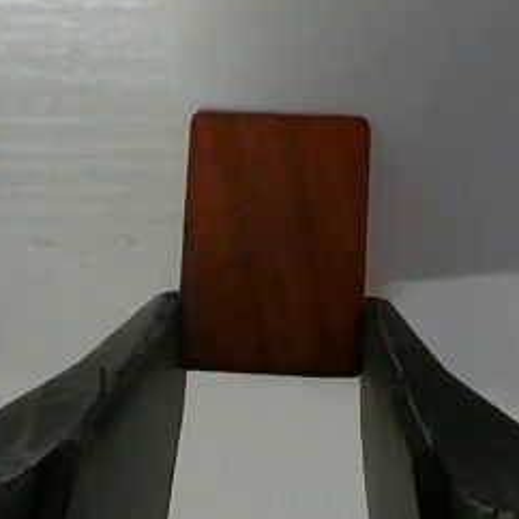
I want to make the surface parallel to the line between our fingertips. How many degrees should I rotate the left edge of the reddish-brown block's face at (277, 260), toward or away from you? 0°
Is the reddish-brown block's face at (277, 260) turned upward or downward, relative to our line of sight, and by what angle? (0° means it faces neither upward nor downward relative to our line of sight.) Down by 6°
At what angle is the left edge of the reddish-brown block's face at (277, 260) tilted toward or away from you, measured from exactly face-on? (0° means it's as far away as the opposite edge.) Away by 3°
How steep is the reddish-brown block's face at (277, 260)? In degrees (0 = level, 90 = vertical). 35°
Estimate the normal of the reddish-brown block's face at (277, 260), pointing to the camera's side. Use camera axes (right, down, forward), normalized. [-0.07, 0.11, -0.99]
